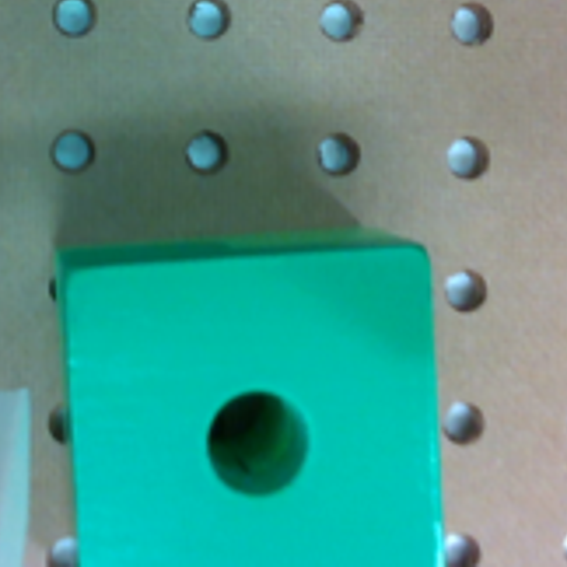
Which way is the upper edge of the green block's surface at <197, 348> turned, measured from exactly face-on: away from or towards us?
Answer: Towards us.
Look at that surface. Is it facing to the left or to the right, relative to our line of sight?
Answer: To the right.
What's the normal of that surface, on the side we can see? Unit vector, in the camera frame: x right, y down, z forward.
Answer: (0.25, 0.13, -0.96)
